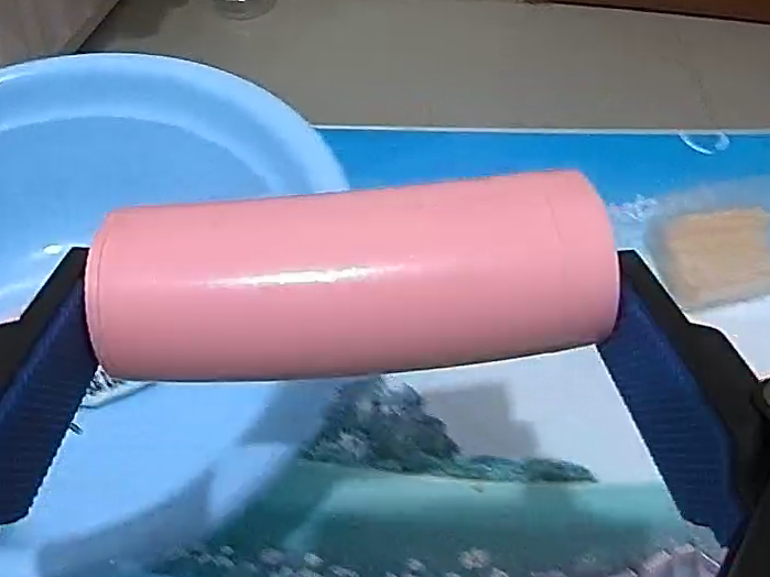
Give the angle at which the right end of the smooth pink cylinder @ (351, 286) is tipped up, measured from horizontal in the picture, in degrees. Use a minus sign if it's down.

5

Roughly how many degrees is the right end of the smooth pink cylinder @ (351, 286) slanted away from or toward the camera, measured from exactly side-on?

0°

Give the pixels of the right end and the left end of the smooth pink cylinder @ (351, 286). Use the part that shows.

(616, 253) and (85, 296)

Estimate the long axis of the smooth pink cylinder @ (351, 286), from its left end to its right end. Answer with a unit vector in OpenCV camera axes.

(0.99, -0.09, 0.04)

